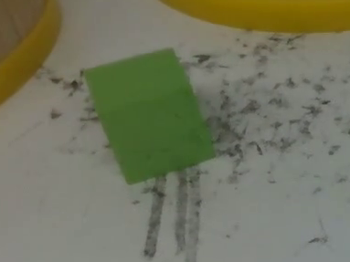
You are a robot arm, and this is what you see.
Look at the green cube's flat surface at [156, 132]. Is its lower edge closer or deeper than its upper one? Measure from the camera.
Deeper.
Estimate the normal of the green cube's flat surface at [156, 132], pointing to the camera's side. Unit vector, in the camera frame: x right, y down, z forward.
(0.12, 0.47, -0.87)
